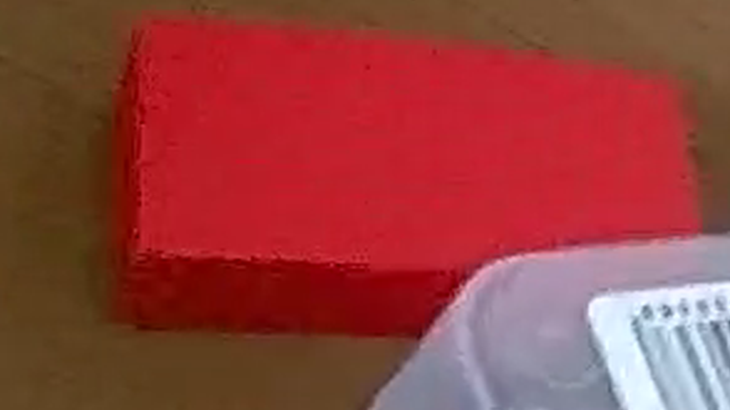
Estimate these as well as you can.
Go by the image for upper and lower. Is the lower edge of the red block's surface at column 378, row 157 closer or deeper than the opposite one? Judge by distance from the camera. Closer
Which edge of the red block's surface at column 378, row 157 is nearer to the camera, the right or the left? The left edge
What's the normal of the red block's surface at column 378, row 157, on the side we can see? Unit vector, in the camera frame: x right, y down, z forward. (0.28, -0.51, -0.81)
